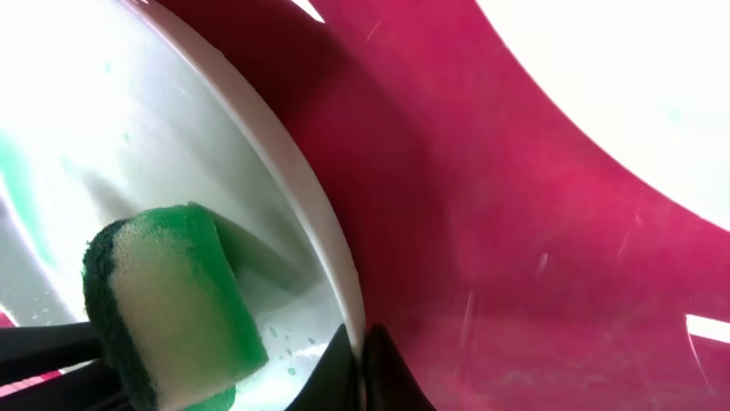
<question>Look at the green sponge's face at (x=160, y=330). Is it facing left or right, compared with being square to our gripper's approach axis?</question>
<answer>right</answer>
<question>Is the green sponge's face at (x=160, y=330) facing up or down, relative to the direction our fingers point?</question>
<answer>up</answer>
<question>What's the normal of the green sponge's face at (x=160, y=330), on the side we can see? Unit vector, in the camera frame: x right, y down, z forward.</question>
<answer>(0.13, 0.00, -0.99)</answer>
